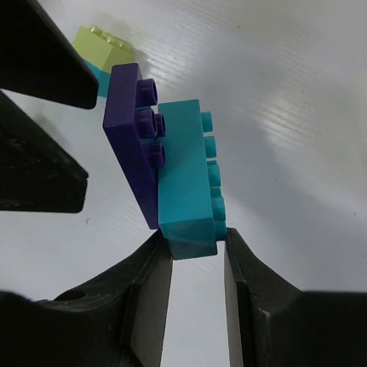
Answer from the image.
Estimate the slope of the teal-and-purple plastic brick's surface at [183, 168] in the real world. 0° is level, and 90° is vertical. 46°
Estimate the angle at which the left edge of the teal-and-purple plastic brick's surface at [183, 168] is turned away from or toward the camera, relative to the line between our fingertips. away by 1°
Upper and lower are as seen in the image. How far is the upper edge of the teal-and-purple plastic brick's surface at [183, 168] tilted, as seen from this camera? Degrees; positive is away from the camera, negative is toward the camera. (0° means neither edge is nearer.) 40
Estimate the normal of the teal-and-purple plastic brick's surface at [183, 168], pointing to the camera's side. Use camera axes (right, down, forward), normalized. (-0.09, -0.60, -0.79)
